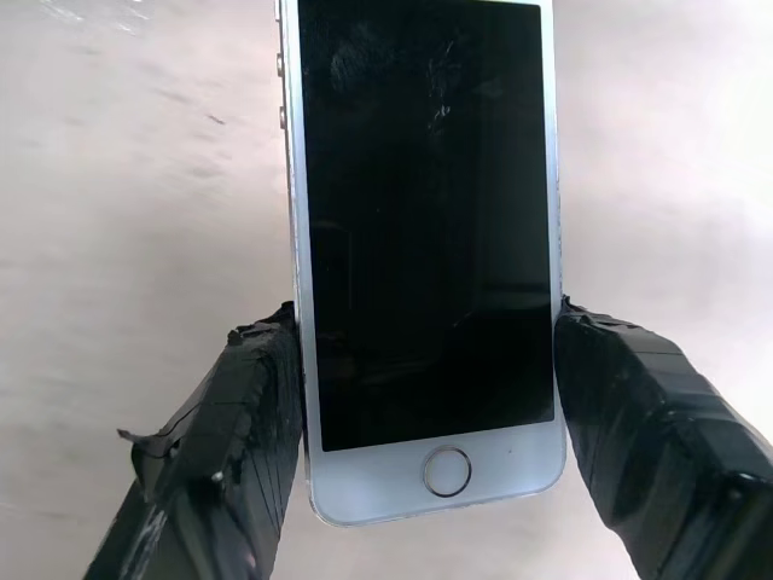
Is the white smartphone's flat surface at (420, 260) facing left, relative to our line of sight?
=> no
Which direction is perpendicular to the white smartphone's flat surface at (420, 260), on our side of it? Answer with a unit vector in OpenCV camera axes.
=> x=0.21, y=0.04, z=-0.98
